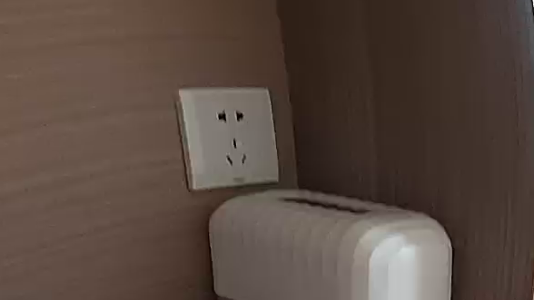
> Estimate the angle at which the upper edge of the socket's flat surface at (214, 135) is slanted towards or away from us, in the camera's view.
Away by 4 deg.
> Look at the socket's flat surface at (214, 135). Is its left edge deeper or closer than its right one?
Closer.
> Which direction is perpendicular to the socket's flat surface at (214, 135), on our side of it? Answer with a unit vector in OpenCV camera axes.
[0.62, -0.02, -0.78]
